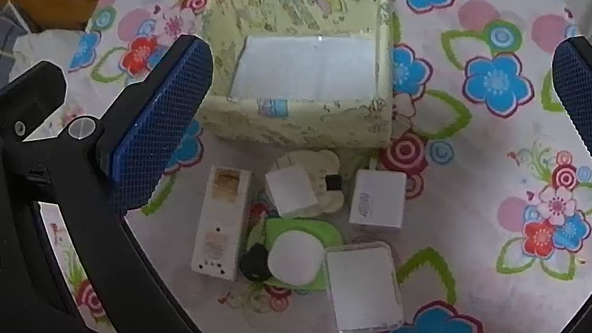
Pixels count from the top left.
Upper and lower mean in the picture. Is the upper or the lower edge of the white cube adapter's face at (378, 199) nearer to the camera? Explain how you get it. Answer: Normal (right, down, forward): (-0.21, -0.35, -0.91)
Result: The lower edge
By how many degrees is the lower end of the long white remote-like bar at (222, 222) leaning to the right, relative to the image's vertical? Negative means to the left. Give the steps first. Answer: Ends: lower (212, 277); upper (233, 166)
Result: -11
